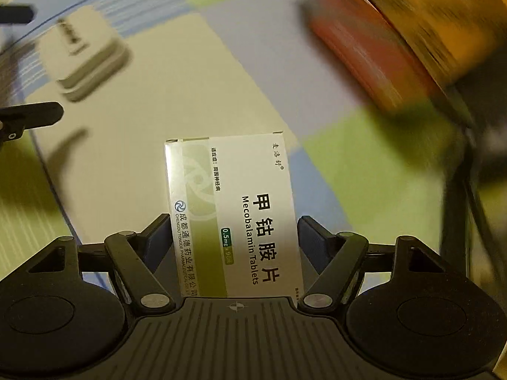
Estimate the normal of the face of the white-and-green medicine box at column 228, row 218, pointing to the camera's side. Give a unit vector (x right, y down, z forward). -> x=0.11, y=-0.27, z=-0.96
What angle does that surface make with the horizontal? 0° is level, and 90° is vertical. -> 11°
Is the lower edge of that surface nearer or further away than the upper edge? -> Nearer
